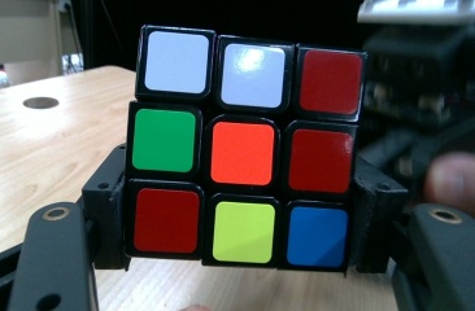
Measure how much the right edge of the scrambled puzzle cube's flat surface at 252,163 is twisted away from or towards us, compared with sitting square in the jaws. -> 0 degrees.
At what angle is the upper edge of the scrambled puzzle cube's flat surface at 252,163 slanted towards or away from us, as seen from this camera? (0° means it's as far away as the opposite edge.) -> Towards by 5 degrees.
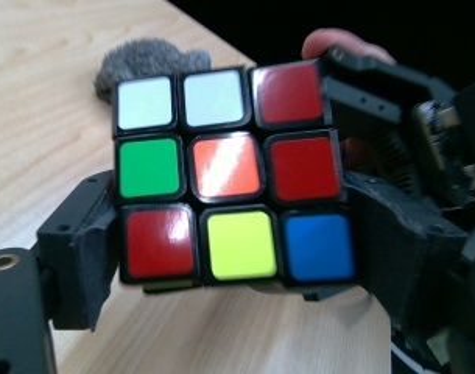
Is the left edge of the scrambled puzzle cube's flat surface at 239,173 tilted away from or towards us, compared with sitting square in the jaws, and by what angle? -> Away by 5 degrees.
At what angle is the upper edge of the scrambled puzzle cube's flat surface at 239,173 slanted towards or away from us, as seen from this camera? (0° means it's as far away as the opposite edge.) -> Away by 10 degrees.
